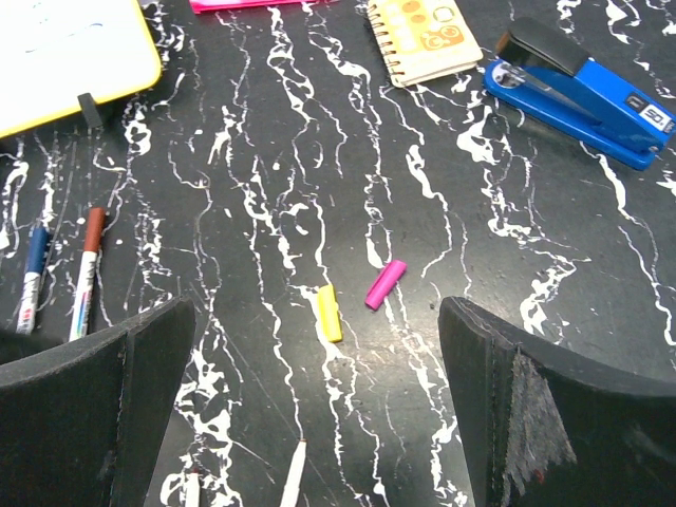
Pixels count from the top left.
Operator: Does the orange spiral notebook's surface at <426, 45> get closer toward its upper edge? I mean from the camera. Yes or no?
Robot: No.
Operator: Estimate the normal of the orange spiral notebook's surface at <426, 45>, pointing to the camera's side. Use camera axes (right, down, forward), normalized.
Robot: x=-0.11, y=-0.32, z=-0.94
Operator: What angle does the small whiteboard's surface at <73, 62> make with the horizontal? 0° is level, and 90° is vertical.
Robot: 31°.
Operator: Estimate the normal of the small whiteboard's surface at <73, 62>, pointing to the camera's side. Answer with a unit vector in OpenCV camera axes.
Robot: x=0.04, y=0.16, z=-0.99
